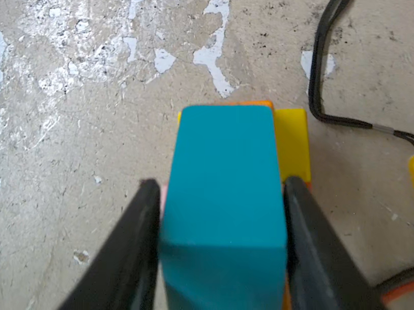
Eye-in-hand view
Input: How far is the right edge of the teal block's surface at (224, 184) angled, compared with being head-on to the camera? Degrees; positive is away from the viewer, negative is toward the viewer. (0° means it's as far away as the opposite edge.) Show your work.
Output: Normal (right, down, forward): [-0.03, -0.65, -0.75]
Result: 0
